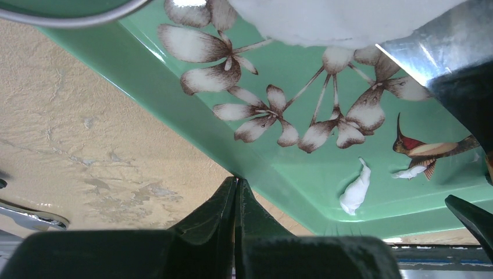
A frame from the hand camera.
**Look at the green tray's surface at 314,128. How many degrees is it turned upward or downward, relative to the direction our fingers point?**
5° down

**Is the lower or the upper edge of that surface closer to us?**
upper

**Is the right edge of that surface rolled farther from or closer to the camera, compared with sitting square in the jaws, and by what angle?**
2° closer

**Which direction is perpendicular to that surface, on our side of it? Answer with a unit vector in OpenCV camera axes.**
x=-0.04, y=0.79, z=-0.61

